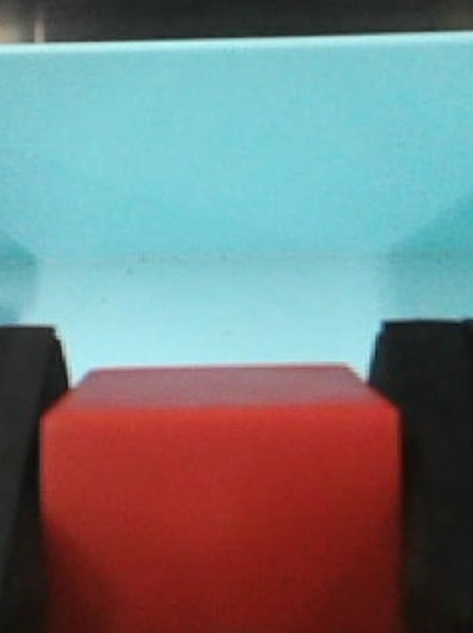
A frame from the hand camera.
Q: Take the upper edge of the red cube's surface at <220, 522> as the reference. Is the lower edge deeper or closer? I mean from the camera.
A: deeper
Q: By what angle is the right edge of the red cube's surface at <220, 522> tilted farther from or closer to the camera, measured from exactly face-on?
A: 5 degrees farther
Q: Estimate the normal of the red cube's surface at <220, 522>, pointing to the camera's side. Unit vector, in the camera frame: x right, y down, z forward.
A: [0.10, 0.16, -0.98]
